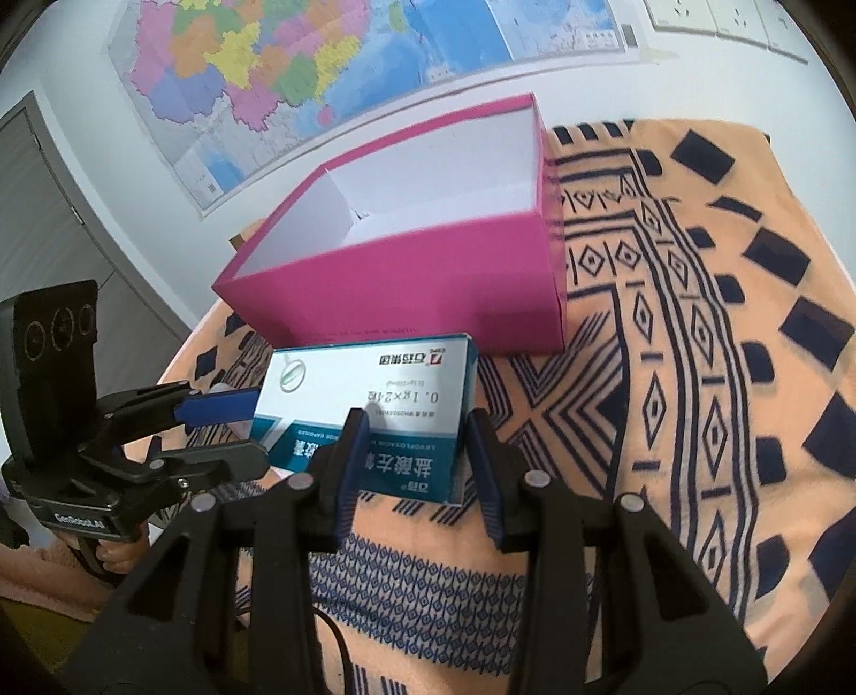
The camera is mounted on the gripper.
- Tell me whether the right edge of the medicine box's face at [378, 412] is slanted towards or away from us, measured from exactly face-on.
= Towards.
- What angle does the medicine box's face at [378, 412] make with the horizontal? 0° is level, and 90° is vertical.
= 14°.
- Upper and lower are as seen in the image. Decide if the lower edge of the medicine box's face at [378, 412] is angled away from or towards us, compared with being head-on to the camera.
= Towards.
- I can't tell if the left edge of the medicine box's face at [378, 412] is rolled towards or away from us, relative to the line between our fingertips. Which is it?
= Away.
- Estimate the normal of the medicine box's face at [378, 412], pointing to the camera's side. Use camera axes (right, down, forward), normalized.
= (-0.39, -0.42, -0.82)
